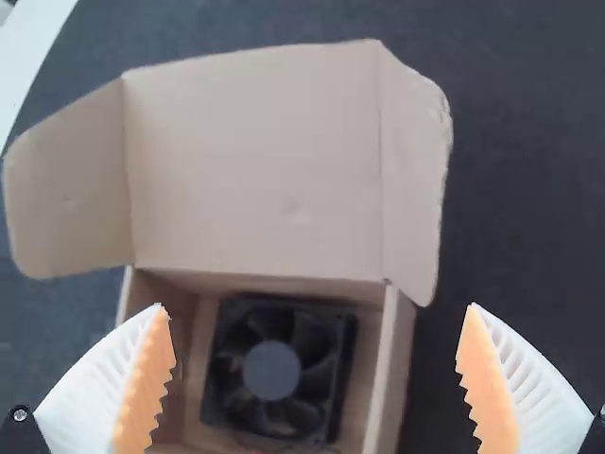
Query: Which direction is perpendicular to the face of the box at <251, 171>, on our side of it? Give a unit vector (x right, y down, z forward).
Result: x=-0.32, y=0.18, z=-0.93
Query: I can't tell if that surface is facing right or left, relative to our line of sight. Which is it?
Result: Left
